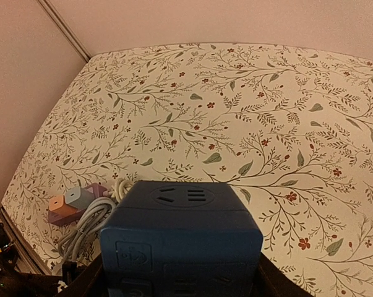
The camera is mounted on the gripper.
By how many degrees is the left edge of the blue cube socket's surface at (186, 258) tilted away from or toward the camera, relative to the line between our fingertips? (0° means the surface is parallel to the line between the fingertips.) 1° away from the camera
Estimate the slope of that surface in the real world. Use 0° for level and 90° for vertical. 39°
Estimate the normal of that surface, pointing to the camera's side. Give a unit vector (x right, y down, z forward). [0.03, 0.06, -1.00]
